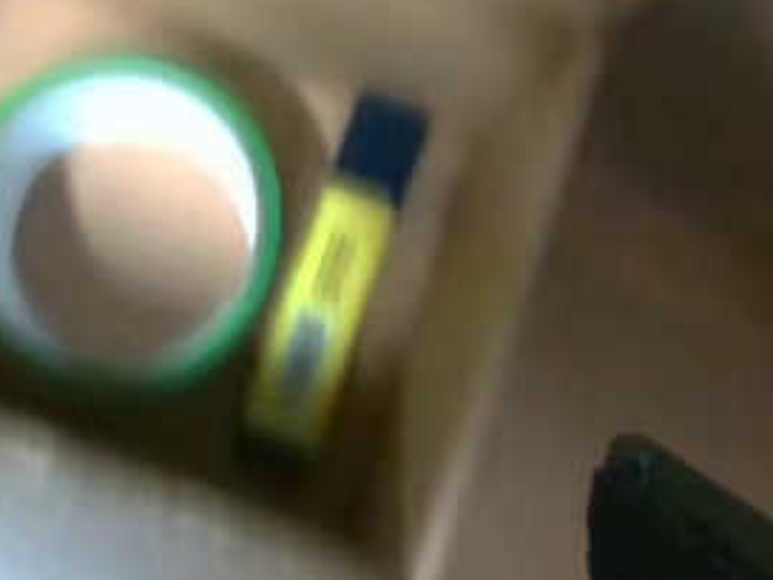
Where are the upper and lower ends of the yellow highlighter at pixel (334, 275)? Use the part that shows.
(391, 99) and (275, 457)
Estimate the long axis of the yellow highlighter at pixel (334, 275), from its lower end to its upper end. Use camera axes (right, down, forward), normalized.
[0.30, -0.95, 0.12]
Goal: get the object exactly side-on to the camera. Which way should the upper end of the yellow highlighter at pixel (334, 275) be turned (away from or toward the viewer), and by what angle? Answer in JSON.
{"turn": "toward", "degrees": 7}
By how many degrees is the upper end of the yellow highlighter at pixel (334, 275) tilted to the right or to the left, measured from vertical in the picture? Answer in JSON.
{"direction": "right", "degrees": 18}
